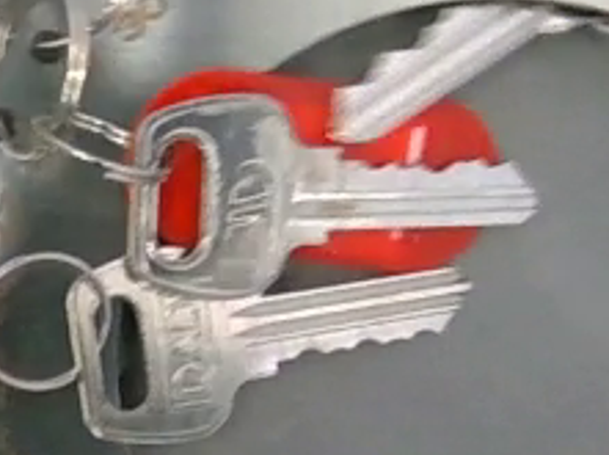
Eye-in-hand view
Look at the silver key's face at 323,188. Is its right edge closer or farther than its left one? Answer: farther
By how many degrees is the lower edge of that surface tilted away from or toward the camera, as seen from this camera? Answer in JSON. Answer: {"direction": "toward", "degrees": 4}
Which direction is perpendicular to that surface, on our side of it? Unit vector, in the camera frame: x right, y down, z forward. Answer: (0.48, -0.03, -0.88)
